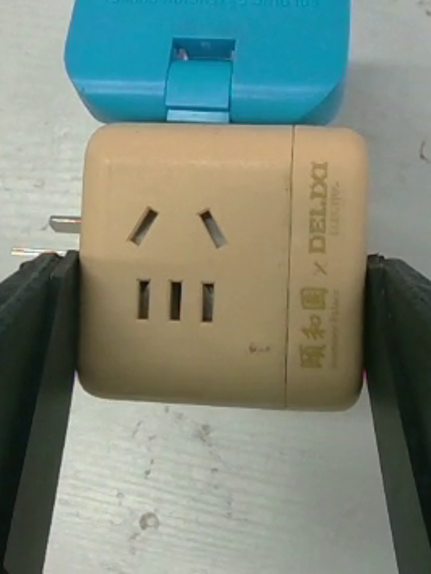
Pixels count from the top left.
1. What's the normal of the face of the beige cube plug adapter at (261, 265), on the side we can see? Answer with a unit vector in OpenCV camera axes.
(-0.14, 0.11, -0.98)
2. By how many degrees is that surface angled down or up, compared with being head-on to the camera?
down by 4 degrees
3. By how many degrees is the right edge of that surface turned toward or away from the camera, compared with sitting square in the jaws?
toward the camera by 7 degrees
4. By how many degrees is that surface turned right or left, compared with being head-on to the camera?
left by 4 degrees
